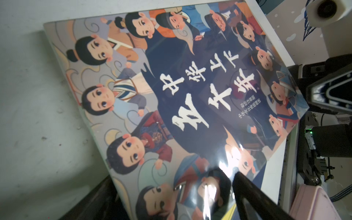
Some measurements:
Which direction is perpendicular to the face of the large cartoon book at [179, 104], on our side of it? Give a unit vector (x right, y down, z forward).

x=0.38, y=-0.27, z=-0.88

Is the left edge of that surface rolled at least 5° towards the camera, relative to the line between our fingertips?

yes

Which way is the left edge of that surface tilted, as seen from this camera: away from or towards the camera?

towards the camera

